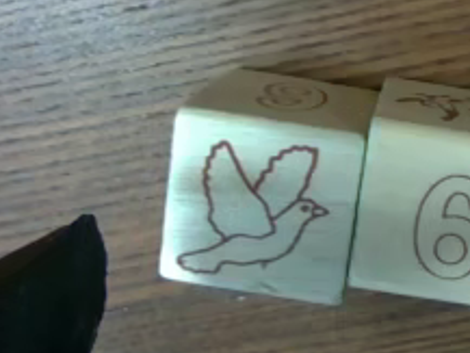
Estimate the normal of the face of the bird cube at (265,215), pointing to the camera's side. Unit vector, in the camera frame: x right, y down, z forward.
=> (-0.29, 0.34, -0.89)
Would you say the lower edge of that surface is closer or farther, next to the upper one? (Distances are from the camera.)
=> Farther.
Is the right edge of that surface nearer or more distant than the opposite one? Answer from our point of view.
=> Nearer.
